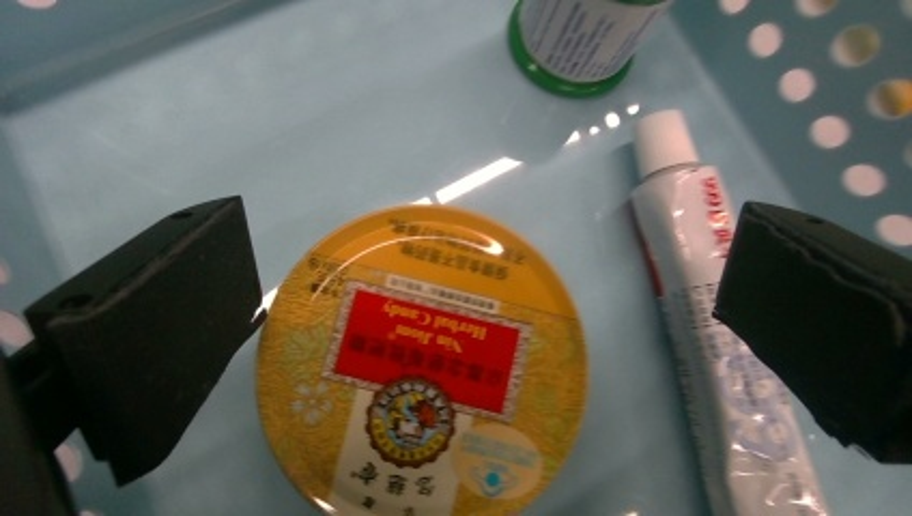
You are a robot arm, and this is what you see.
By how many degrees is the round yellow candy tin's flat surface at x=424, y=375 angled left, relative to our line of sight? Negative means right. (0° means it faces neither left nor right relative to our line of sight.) -1
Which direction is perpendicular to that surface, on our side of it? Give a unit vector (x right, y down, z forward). [0.09, -0.17, -0.98]
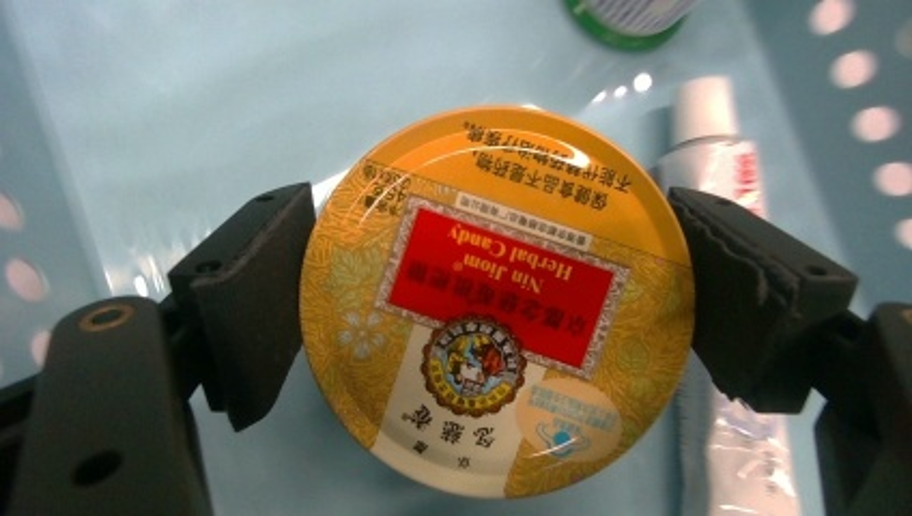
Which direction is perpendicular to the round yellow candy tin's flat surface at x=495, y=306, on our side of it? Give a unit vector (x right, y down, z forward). [-0.01, 0.02, -1.00]
